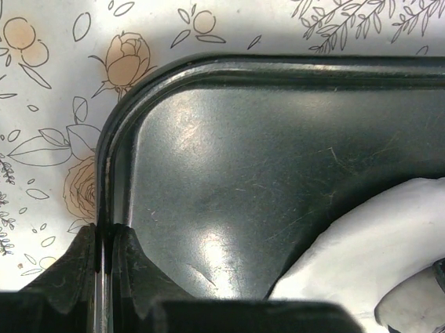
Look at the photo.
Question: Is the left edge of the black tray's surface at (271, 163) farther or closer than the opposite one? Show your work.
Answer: Normal (right, down, forward): [0.33, 0.47, -0.82]
Result: closer

